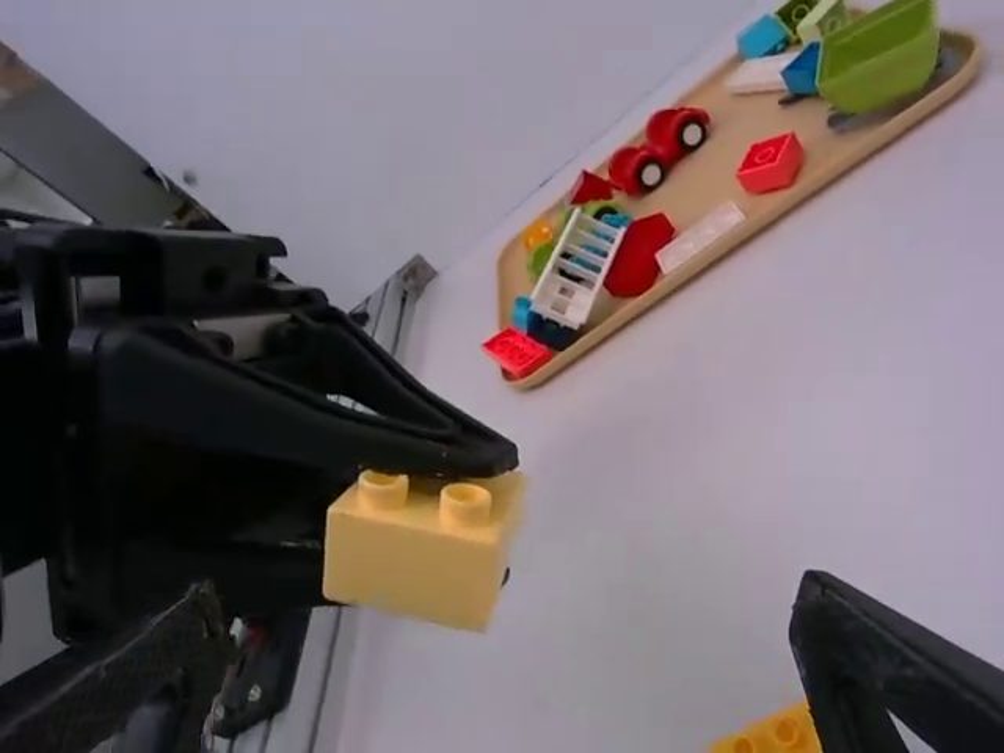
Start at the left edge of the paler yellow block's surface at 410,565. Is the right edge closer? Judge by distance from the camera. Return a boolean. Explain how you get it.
Normal (right, down, forward): x=-0.09, y=0.21, z=-0.97
Result: true
